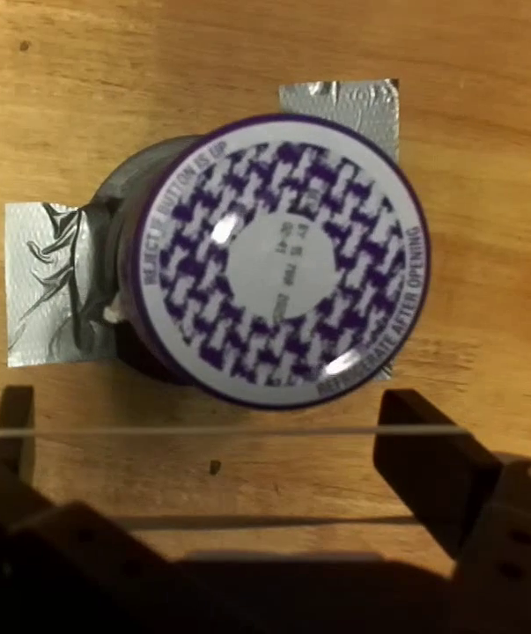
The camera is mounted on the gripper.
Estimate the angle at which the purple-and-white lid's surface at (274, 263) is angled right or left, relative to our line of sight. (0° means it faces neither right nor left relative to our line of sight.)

right by 10 degrees

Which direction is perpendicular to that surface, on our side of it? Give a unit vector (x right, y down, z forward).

(0.16, 0.11, -0.98)

